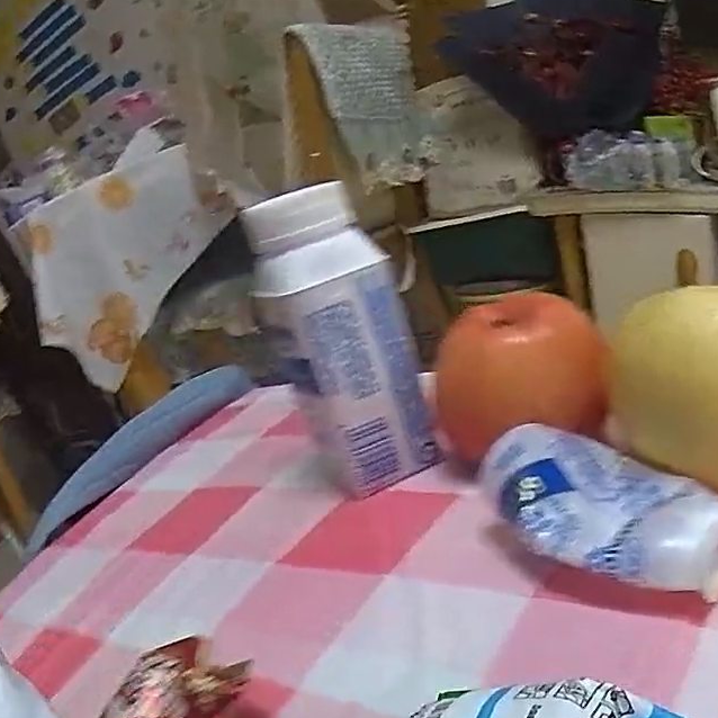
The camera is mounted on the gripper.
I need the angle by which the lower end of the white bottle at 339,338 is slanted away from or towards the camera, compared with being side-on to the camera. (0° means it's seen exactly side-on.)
10 deg away from the camera
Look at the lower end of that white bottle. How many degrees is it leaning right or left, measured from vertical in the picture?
18 deg right
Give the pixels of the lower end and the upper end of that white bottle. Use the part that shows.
388,487 and 289,191
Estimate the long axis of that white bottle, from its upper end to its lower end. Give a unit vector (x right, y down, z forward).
(0.29, 0.93, 0.21)
